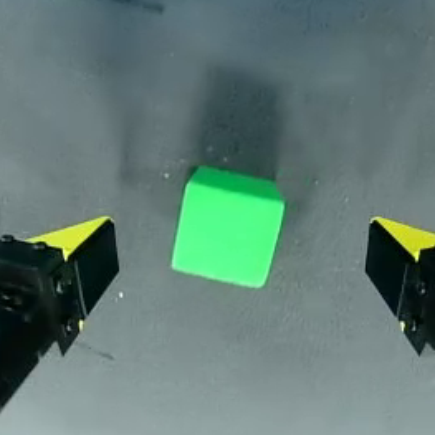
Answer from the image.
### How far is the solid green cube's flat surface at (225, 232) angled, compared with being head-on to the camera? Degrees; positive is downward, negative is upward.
20

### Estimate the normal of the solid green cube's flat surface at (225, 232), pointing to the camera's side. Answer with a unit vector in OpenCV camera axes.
[-0.10, 0.29, -0.95]

